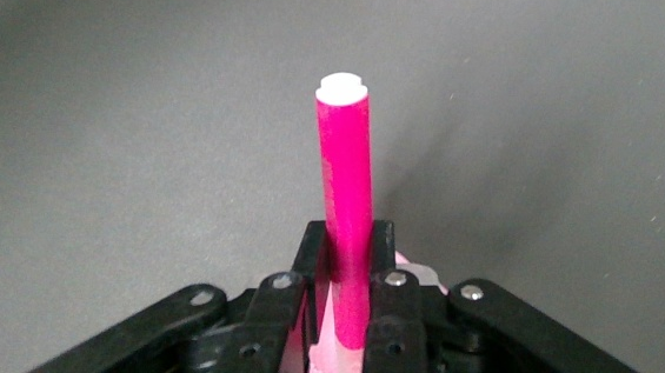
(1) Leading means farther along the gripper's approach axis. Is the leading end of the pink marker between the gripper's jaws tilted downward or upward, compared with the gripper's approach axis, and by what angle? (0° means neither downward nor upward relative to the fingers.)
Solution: 73° downward
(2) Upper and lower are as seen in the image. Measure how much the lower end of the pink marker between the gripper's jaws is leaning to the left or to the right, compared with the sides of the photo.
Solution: 3° to the right
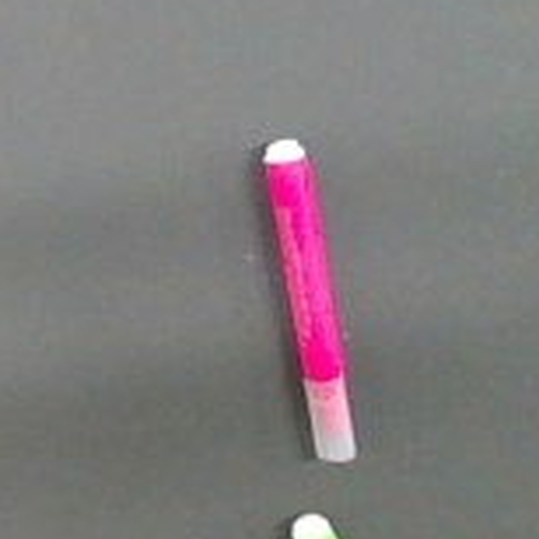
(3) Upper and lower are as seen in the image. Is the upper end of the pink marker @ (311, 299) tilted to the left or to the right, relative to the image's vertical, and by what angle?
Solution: 10° to the left
